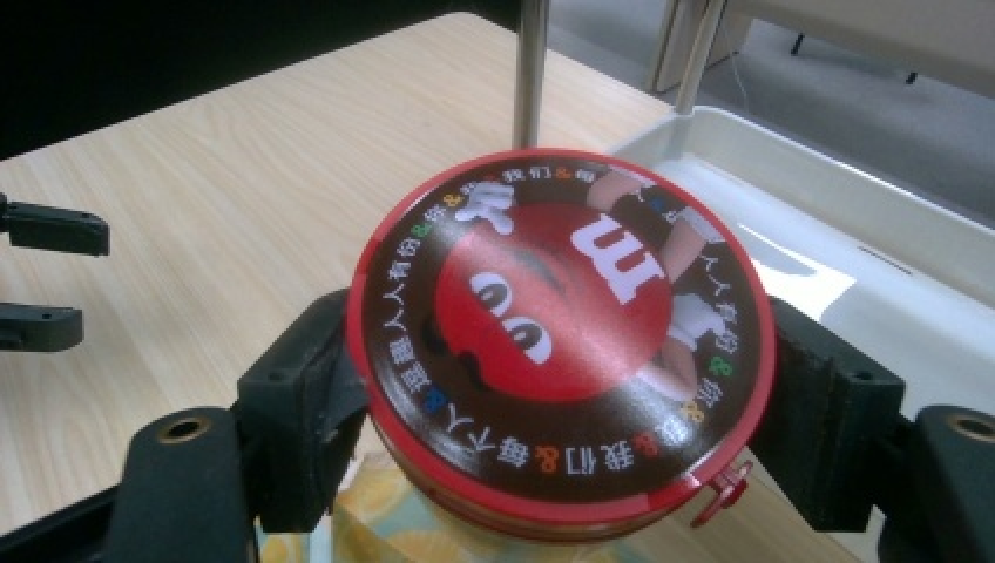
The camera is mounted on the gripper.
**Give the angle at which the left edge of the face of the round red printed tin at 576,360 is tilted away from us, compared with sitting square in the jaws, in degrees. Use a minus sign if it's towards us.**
0

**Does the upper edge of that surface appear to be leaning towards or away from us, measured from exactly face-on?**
away

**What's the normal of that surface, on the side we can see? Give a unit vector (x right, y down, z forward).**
[0.02, -0.51, -0.86]

